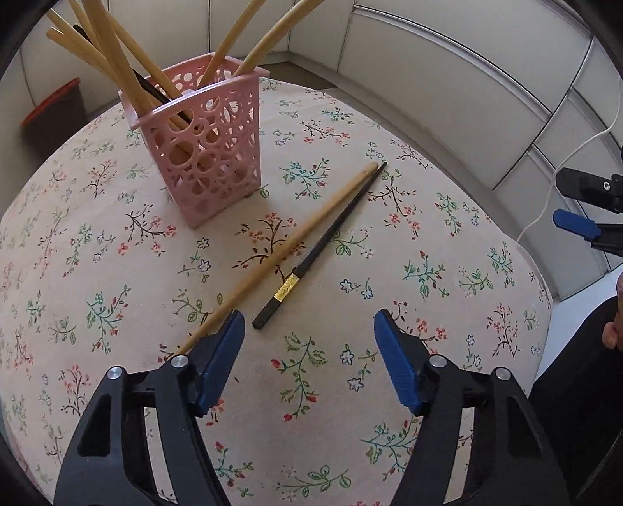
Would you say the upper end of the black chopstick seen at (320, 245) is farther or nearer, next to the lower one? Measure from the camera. farther
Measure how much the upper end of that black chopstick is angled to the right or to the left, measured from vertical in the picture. right by 38°
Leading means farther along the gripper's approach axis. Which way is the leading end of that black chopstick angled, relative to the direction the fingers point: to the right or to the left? right
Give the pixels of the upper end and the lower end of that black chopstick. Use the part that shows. (386, 162) and (254, 328)
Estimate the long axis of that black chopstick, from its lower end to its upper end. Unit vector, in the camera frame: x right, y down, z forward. x=0.55, y=-0.68, z=0.49
